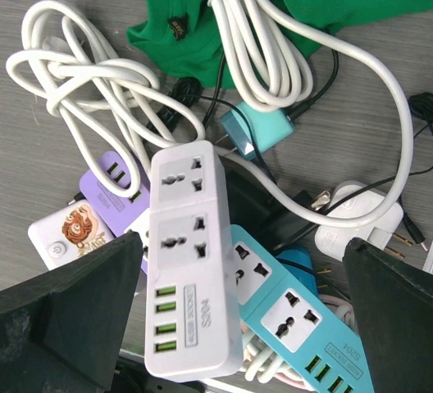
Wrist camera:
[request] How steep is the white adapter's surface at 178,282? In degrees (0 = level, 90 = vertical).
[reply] 47 degrees
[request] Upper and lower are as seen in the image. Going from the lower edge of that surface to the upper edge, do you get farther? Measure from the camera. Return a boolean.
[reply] true
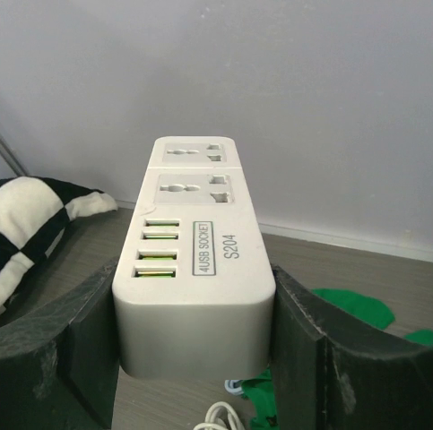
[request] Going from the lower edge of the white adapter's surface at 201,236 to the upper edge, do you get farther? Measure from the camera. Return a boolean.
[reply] true
